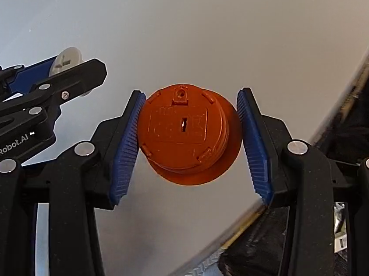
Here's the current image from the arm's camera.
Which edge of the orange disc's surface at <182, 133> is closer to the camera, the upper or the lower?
Lower

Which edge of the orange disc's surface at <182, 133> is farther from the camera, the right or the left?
Left

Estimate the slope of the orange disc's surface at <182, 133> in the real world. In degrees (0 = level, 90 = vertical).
10 degrees

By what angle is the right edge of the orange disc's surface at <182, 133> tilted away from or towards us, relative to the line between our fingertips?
Towards by 11 degrees

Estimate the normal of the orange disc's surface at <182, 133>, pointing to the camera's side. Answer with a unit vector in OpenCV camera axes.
x=-0.21, y=-0.19, z=-0.96

